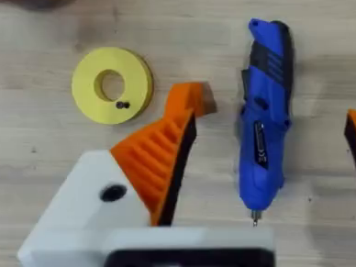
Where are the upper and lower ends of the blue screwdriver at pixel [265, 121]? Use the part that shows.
[274, 20] and [256, 226]
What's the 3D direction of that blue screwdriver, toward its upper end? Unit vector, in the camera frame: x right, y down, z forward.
[0.07, -0.99, -0.10]
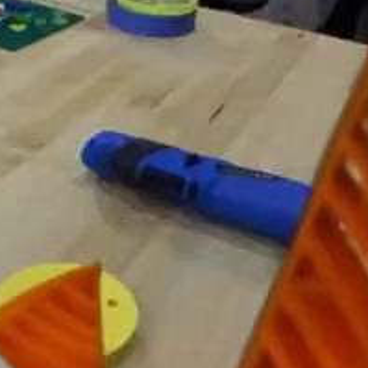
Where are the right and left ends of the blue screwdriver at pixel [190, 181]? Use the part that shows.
[301, 218] and [83, 145]
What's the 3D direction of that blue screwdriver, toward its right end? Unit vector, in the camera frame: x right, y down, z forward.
[0.89, 0.31, -0.33]
